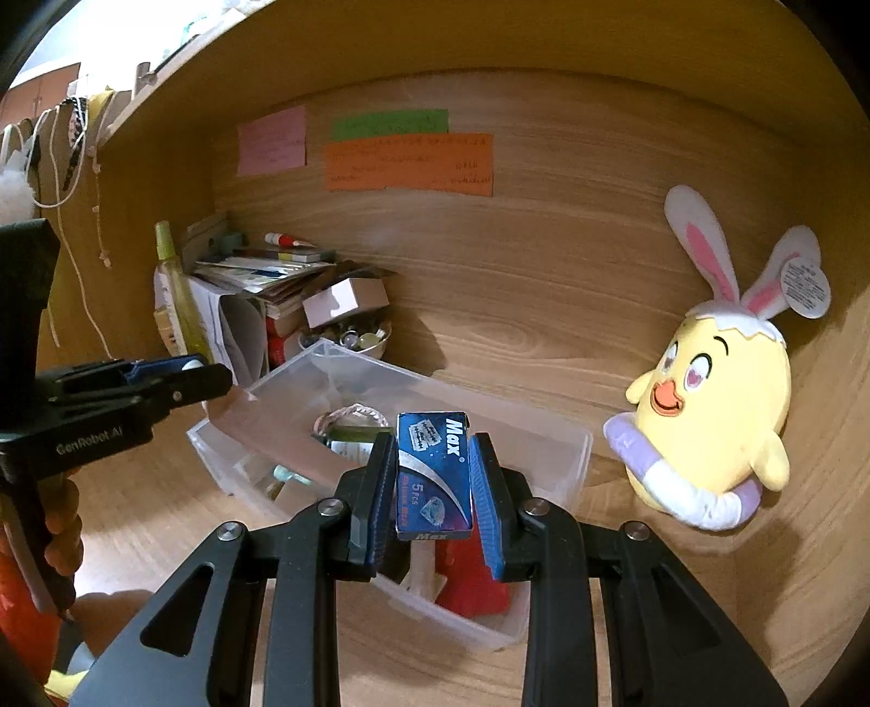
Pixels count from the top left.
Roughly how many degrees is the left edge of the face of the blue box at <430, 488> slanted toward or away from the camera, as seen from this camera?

toward by 6°

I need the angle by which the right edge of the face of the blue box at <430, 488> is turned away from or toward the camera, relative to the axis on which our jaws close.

away by 5°

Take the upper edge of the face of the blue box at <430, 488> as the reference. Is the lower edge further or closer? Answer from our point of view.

closer

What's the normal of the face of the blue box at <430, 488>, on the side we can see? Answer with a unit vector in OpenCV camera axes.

(0.11, -0.56, -0.82)

